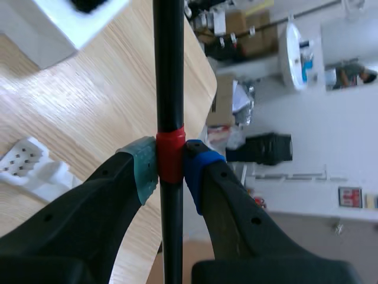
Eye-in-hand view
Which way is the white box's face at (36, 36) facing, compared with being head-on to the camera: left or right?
left
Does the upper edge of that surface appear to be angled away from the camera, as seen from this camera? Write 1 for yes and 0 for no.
0
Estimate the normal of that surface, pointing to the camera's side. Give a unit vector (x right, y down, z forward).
x=-0.31, y=0.78, z=-0.54
